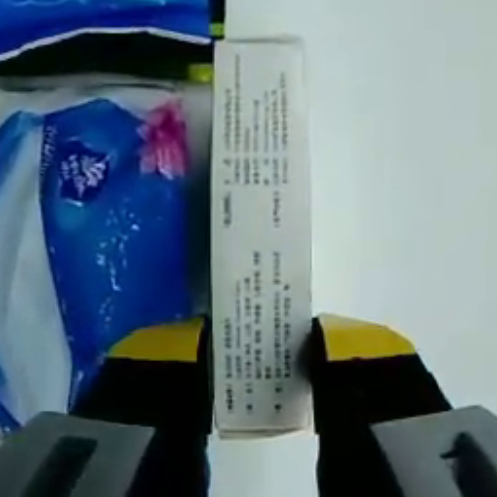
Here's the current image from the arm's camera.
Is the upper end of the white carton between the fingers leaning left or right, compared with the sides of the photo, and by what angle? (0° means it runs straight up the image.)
0°

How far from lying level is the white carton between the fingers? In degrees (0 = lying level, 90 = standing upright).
3°

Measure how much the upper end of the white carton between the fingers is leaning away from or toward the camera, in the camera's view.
3° away

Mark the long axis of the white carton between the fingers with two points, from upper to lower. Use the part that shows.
<260, 39> and <261, 434>

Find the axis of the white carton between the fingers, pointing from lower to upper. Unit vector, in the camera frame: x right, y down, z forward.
x=0.00, y=-1.00, z=0.01

